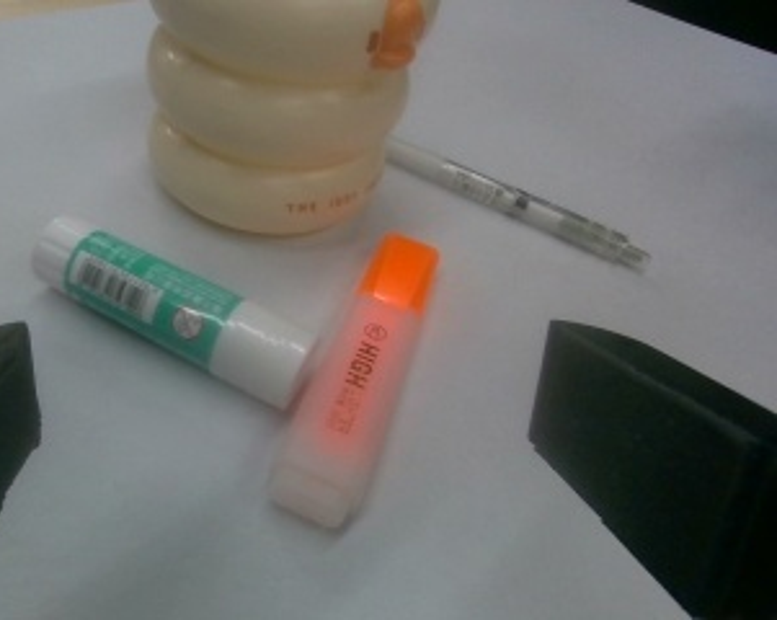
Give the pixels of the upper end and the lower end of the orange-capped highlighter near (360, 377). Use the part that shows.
(410, 238) and (308, 518)

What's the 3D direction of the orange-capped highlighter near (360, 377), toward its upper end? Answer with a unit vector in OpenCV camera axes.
x=0.23, y=-0.66, z=0.72

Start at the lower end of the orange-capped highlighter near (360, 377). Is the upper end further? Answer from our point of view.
Yep

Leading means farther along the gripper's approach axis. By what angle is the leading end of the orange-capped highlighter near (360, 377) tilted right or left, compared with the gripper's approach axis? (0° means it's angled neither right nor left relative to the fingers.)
Right by 27 deg

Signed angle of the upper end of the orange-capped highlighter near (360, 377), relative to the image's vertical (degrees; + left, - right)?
-20

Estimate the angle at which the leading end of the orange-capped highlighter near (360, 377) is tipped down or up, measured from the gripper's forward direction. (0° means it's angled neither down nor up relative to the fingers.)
Up by 29 deg

